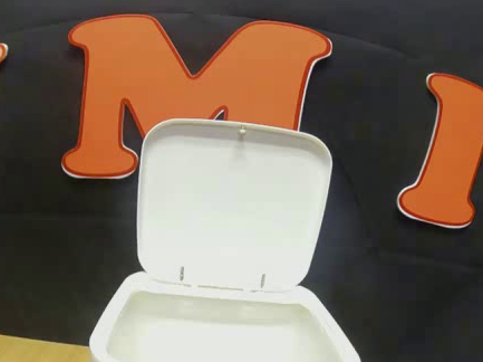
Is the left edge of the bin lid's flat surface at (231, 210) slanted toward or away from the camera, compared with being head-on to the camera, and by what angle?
toward the camera by 1 deg
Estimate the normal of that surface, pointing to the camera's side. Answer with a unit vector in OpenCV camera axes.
(0.04, 0.06, -1.00)
